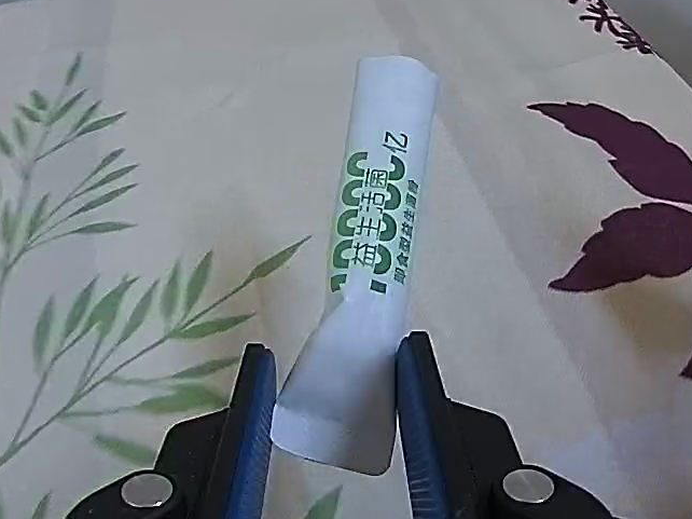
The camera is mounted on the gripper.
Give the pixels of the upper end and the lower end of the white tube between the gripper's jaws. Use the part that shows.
(x=397, y=56) and (x=334, y=468)
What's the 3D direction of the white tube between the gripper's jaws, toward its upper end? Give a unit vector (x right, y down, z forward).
(0.15, -0.89, 0.43)
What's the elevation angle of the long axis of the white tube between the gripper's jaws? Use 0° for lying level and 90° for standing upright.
12°
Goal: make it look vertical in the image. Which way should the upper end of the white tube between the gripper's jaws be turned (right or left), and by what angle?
Turn it 9° left
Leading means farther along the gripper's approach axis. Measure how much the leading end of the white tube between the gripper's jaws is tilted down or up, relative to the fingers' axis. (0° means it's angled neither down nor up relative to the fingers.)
44° up
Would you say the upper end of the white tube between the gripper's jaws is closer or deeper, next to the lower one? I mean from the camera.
Deeper
